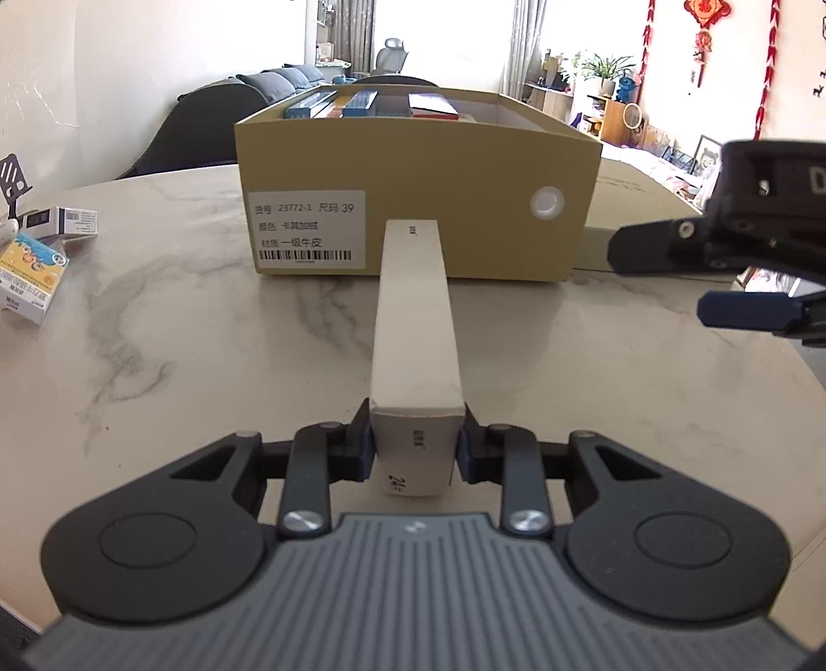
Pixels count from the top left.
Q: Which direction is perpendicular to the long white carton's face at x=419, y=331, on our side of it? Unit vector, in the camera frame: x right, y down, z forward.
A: x=0.00, y=-0.75, z=-0.67
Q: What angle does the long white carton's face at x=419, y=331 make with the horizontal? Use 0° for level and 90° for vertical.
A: 4°.
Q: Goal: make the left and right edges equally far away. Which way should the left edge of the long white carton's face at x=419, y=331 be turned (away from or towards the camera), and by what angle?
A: Turn it 1° away from the camera.
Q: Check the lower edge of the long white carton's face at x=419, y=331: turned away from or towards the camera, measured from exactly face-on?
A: Towards.
